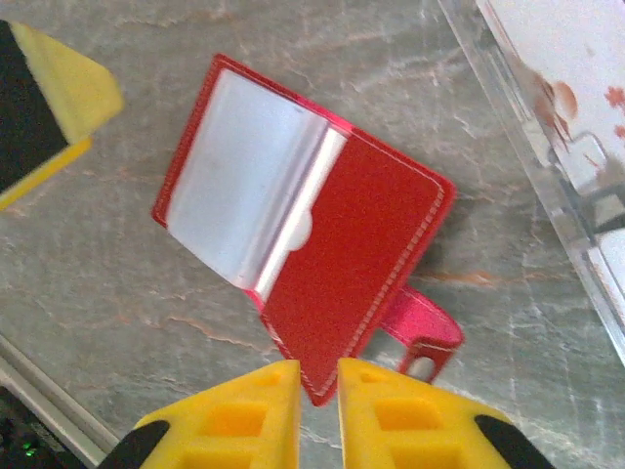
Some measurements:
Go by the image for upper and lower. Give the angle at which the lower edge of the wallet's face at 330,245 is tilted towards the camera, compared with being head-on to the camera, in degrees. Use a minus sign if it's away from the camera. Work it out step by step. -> Normal (right, down, forward): [-0.63, -0.05, -0.77]
Result: 2
